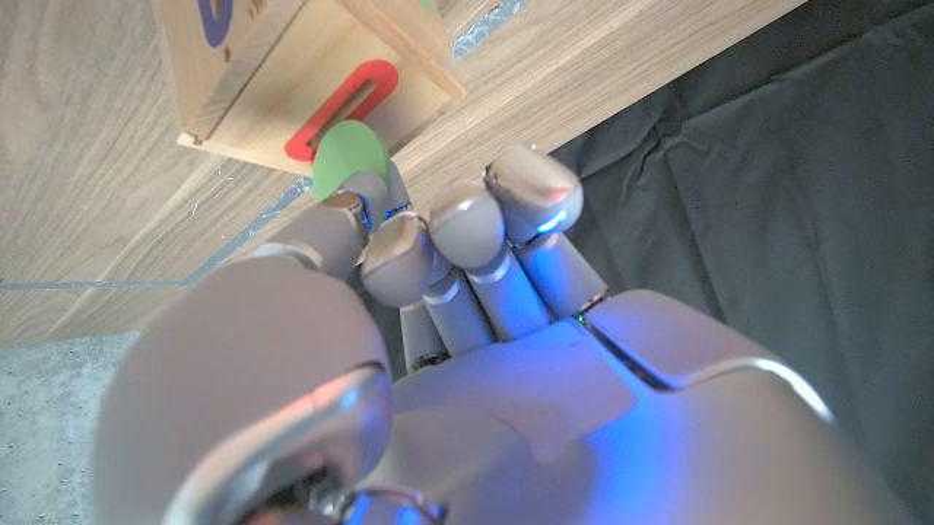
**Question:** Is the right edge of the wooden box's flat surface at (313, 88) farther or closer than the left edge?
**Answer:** Farther

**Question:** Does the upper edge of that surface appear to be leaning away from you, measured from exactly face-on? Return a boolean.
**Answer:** False

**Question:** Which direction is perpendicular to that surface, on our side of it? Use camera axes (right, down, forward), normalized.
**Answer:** (0.31, 0.93, -0.19)

